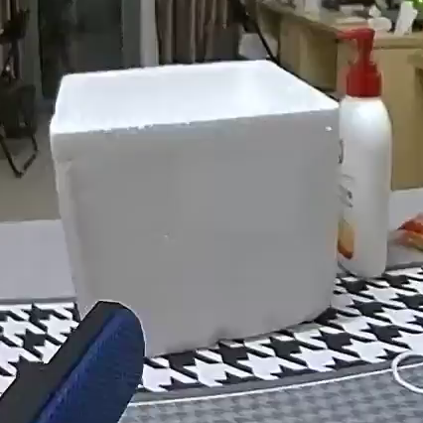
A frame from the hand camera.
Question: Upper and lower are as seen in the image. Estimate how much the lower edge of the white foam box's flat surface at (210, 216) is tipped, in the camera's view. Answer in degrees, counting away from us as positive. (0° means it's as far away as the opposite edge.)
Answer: 26

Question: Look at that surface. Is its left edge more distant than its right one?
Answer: No

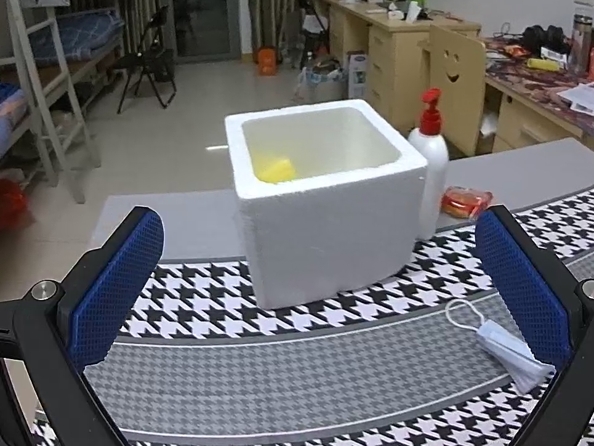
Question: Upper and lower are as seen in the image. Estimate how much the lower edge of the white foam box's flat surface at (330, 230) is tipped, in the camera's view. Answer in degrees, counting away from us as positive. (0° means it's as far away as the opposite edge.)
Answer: 43

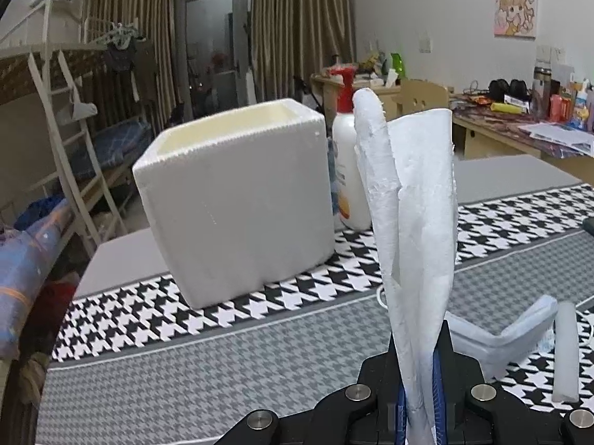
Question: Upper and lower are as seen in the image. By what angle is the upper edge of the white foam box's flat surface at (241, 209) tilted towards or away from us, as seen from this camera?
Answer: Towards by 26°

